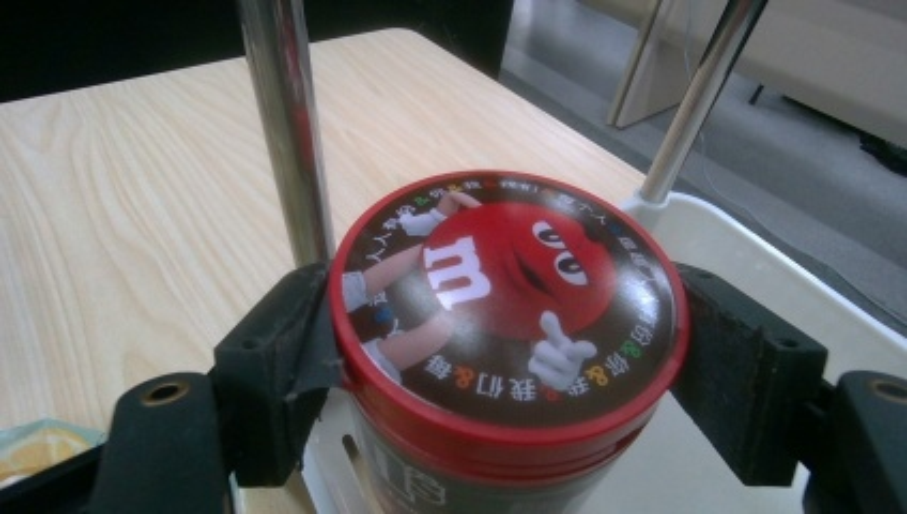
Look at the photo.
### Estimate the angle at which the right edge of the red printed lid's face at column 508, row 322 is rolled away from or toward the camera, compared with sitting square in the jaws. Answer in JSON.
{"direction": "away", "degrees": 3}

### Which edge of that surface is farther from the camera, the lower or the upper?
The upper edge.

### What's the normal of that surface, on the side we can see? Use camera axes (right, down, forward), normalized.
(0.06, -0.67, -0.74)

